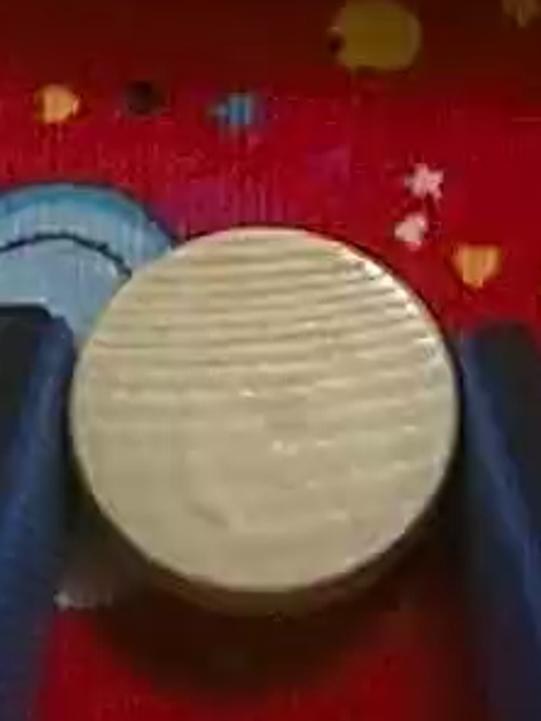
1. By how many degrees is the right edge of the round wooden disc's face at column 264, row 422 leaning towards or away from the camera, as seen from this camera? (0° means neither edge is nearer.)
away from the camera by 1°
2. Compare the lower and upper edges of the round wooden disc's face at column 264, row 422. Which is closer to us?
the lower edge
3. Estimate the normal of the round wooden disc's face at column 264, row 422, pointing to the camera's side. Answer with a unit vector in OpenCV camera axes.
(0.03, -0.34, -0.94)
